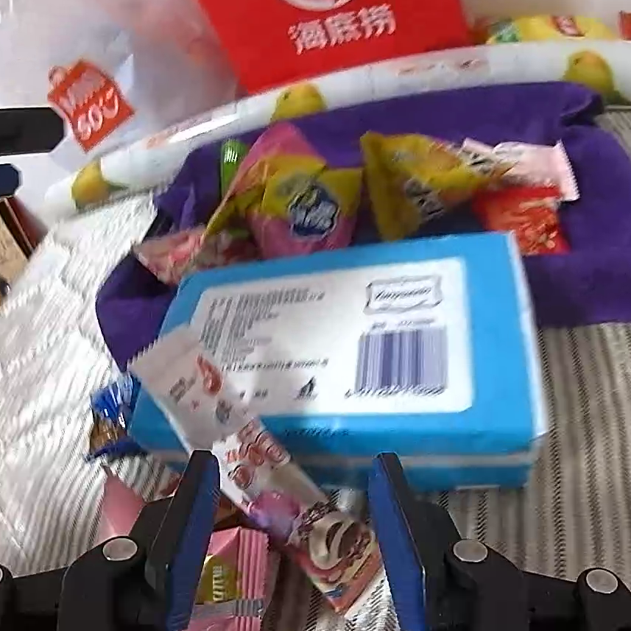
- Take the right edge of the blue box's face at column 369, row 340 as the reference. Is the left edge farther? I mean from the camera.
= yes
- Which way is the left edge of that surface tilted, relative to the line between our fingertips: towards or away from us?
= away
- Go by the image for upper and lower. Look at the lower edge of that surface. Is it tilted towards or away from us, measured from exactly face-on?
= towards
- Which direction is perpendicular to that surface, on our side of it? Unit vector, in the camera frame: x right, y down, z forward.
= x=-0.31, y=-0.60, z=-0.74
